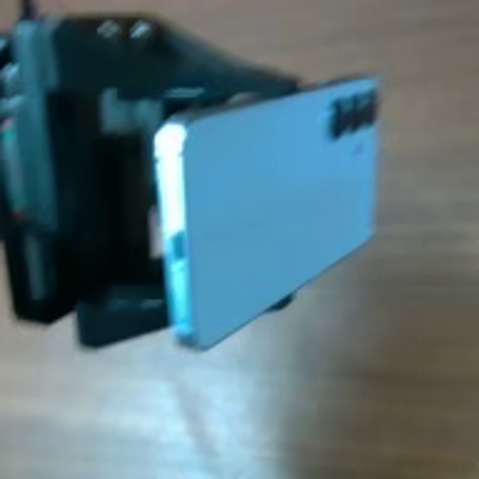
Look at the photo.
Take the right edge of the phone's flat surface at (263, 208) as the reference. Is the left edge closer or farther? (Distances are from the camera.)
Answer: closer
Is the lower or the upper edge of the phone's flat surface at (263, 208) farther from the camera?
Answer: the lower edge
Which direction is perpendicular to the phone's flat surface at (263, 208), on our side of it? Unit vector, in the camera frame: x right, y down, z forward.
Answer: [0.84, 0.09, -0.53]
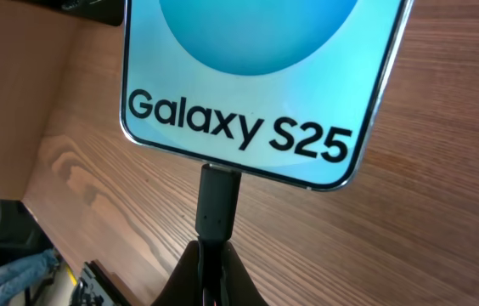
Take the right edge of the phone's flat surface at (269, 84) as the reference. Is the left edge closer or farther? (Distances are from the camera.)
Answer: farther
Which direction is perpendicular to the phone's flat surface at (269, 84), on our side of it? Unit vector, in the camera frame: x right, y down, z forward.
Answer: [-0.25, 0.15, -0.96]
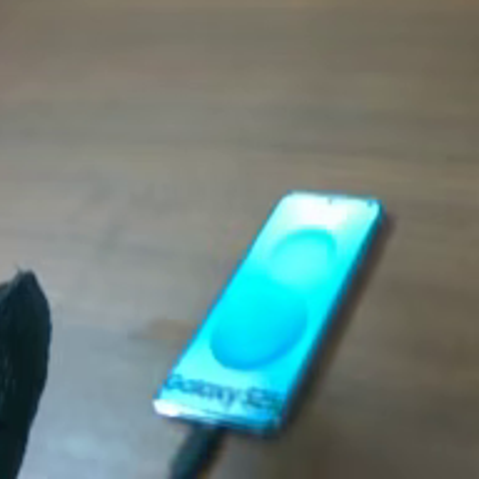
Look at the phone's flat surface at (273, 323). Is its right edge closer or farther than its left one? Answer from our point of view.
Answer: closer
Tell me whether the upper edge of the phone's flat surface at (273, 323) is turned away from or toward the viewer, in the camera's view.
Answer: away from the viewer
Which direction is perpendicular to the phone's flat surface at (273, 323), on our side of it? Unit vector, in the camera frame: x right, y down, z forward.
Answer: [-0.32, -0.71, -0.62]
